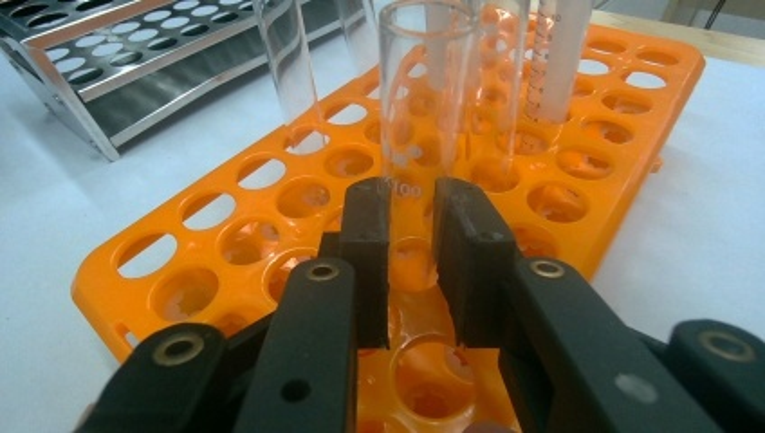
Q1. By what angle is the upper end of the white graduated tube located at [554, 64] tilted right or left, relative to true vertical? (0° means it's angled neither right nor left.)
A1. 5° left

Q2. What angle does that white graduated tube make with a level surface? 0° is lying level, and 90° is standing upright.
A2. 85°

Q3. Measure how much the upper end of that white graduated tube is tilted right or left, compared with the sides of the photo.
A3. 9° right

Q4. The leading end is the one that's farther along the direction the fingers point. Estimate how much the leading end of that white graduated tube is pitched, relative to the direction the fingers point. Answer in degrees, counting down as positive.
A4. 62

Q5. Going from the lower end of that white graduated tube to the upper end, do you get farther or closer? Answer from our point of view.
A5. Closer

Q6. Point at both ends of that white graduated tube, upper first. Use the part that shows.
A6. [564, 0] and [544, 122]

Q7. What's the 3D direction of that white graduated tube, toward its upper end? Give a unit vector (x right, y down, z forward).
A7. (-0.15, -0.69, -0.71)

